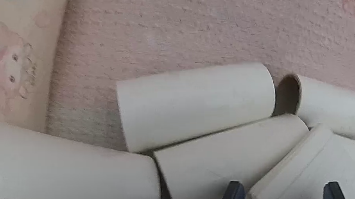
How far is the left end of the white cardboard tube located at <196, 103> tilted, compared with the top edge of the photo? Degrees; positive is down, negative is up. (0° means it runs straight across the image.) 11
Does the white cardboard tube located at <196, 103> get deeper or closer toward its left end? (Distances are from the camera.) closer
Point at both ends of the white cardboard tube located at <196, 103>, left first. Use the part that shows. <121, 119> and <274, 89>
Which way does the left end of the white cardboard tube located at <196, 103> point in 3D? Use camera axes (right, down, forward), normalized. x=-0.97, y=0.17, z=-0.19
